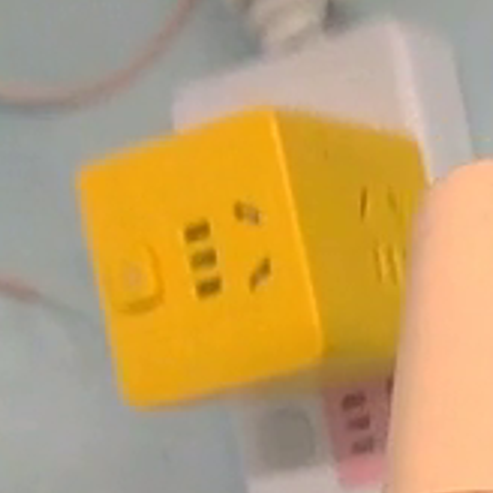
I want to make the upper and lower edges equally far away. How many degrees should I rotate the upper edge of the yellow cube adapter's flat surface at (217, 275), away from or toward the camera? Turn it 1 degree toward the camera.
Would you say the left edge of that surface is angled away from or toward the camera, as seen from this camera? Away.
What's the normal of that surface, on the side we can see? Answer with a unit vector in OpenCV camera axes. x=-0.62, y=-0.03, z=-0.78
